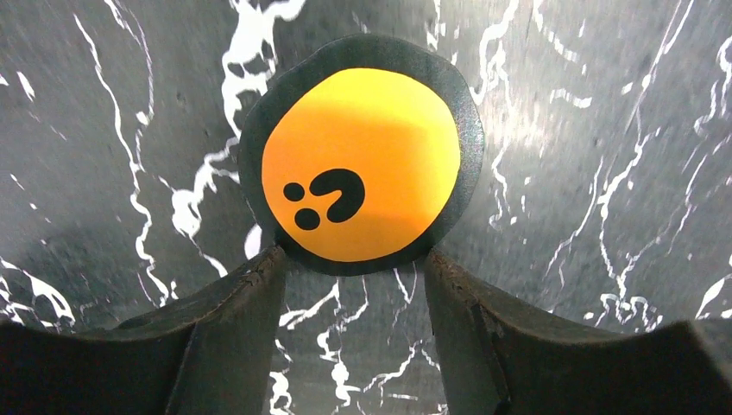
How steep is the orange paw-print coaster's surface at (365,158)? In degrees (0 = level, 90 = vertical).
0°.
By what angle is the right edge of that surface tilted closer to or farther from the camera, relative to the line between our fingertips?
Closer to the camera by 2°.
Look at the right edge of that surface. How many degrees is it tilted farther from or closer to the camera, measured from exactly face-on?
Closer to the camera by 1°.
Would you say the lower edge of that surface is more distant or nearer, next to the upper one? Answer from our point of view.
More distant.
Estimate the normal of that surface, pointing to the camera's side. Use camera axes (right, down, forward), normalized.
(-0.01, 0.50, -0.86)
